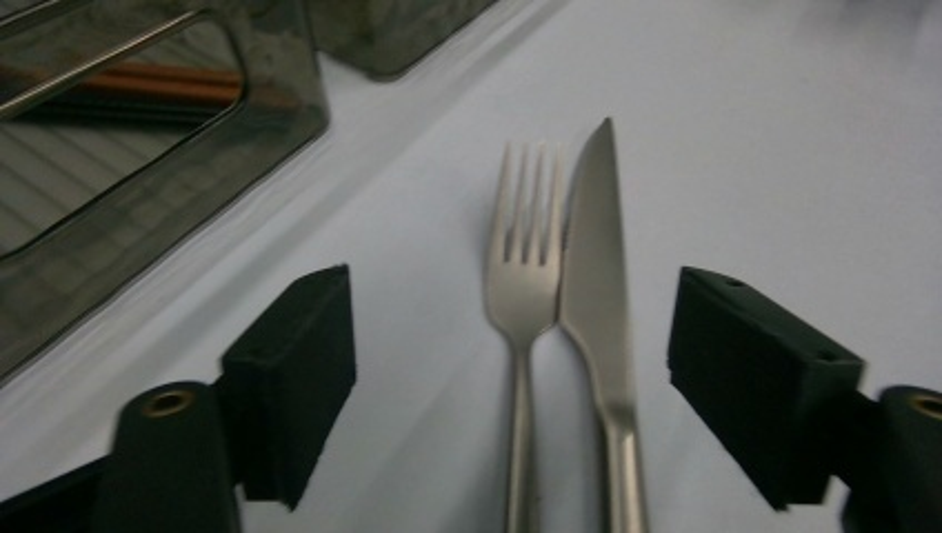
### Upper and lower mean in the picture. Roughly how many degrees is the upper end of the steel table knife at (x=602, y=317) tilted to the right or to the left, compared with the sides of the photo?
to the left by 6°

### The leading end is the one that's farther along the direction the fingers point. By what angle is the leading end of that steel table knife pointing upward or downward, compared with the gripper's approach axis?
upward by 39°

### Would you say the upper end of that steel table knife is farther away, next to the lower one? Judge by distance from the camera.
yes

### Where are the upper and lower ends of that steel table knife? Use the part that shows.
(x=582, y=122) and (x=623, y=532)

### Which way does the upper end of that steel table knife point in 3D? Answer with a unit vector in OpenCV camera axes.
x=0.06, y=-0.83, z=0.55

